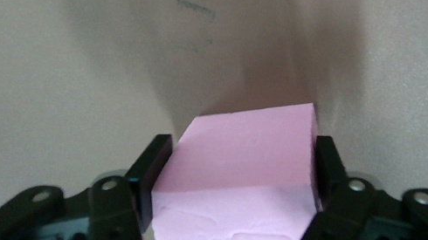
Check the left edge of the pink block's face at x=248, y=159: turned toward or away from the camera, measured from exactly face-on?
away from the camera
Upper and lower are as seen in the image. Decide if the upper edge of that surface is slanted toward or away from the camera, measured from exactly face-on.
away from the camera
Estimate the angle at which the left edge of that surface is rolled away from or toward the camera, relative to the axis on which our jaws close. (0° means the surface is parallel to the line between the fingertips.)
away from the camera by 9 degrees
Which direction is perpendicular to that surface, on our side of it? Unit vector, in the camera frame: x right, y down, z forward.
x=-0.23, y=-0.88, z=-0.43
